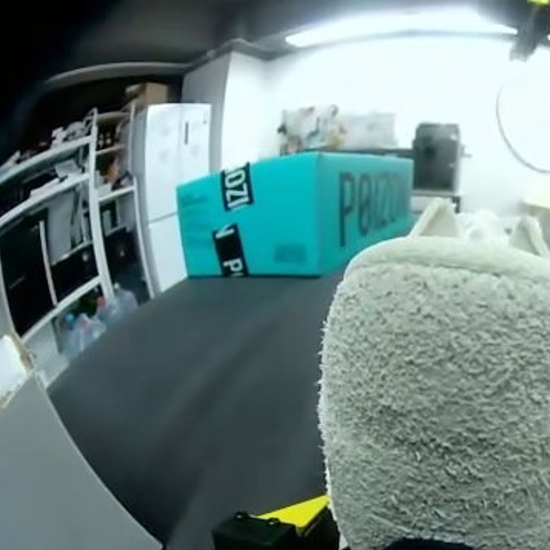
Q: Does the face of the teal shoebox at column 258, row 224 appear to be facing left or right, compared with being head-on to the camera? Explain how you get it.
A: Normal (right, down, forward): x=-0.58, y=0.33, z=-0.74
Result: left
